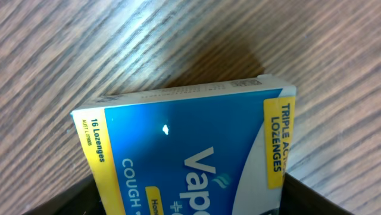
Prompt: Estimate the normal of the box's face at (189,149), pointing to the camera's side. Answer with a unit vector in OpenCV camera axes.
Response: x=-0.01, y=0.27, z=-0.96

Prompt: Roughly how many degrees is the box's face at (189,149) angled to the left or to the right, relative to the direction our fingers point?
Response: To the left by 1°

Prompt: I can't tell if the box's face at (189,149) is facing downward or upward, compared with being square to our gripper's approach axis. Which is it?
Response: Upward

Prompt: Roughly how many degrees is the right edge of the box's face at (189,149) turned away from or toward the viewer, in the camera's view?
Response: Toward the viewer by 1°

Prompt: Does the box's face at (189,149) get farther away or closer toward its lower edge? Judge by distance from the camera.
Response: Farther away

